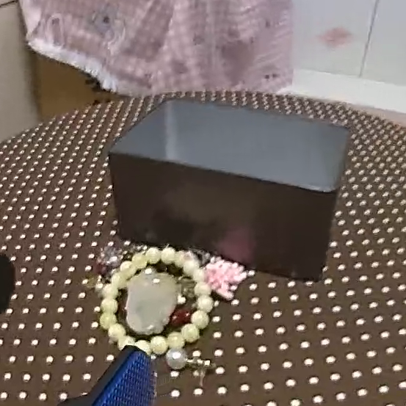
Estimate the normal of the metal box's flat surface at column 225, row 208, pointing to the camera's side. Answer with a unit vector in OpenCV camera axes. [-0.35, 0.53, -0.77]
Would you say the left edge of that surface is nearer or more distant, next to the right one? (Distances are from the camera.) more distant
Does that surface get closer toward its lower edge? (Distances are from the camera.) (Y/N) N
